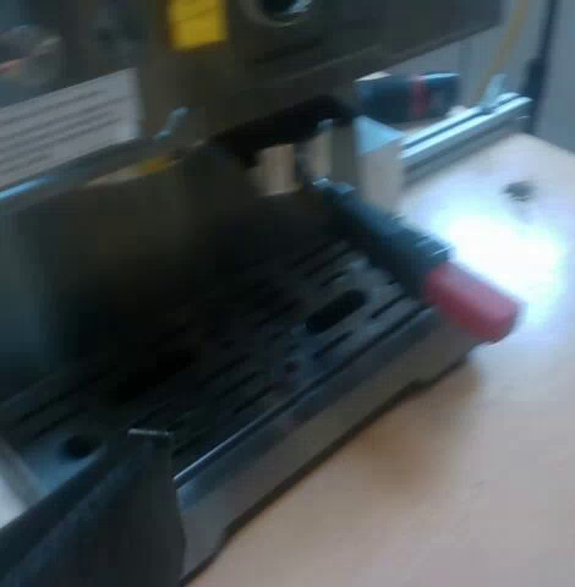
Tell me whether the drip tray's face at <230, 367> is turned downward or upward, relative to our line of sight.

upward

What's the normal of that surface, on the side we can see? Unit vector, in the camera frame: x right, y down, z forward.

[-0.04, -0.78, -0.63]

